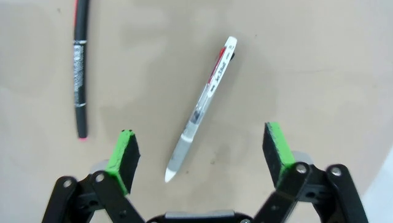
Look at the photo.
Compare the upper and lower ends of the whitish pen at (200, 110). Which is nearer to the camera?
The upper end
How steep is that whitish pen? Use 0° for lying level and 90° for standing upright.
3 degrees
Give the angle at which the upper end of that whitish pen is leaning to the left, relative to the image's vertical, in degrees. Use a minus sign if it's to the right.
-25
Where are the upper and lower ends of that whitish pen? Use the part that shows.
(233, 37) and (165, 182)
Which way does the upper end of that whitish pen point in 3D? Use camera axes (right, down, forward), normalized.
x=0.39, y=-0.85, z=-0.35
